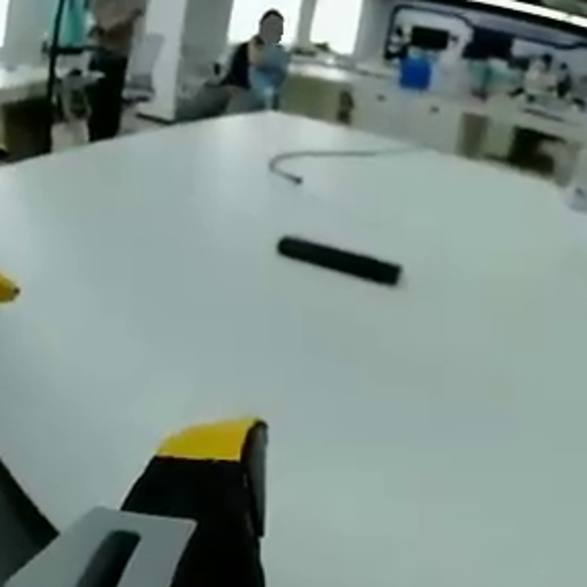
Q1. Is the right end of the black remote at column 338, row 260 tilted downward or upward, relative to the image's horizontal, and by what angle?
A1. Downward by 16°.

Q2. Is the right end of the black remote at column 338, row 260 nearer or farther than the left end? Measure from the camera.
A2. Nearer.

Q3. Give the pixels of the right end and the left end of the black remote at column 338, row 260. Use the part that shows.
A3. column 399, row 276 and column 278, row 242

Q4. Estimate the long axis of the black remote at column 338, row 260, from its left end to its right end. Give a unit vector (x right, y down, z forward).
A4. x=0.90, y=0.27, z=-0.35

